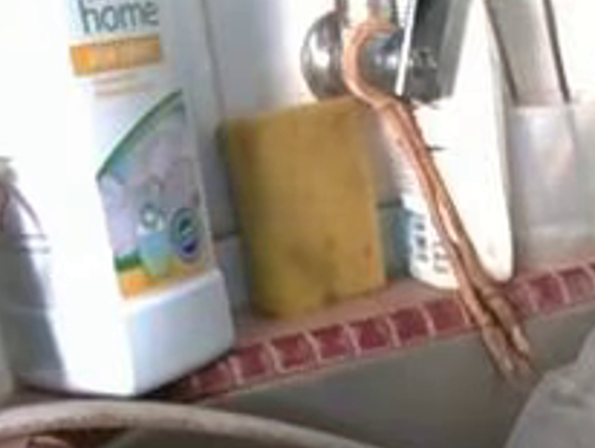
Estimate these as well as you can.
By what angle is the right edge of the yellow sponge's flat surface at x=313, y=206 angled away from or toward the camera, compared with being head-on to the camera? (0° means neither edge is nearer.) away from the camera by 24°
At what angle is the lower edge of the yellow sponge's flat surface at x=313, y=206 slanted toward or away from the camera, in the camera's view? away from the camera by 2°
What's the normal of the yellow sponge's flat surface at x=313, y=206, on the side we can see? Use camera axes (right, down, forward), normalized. [0.40, 0.04, -0.92]
